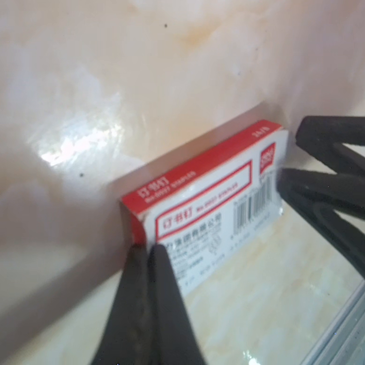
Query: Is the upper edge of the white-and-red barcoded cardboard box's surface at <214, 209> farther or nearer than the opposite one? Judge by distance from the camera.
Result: nearer
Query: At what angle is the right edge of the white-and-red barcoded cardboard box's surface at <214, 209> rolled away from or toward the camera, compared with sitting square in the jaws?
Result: away from the camera by 34°
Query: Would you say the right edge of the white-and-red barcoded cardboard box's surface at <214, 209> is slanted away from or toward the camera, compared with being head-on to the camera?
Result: away from the camera
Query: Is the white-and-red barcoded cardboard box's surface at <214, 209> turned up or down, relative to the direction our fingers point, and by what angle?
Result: up by 13°
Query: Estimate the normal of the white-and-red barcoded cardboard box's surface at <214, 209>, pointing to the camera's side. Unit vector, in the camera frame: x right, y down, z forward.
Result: x=0.65, y=0.40, z=-0.65
